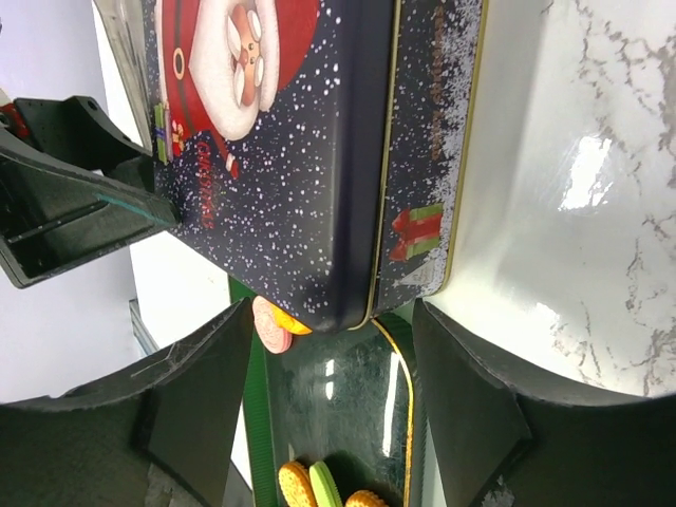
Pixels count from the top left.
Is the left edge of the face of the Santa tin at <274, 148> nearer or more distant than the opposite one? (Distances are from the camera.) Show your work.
Normal (right, down, forward): x=-0.75, y=0.21, z=-0.63
Result: More distant

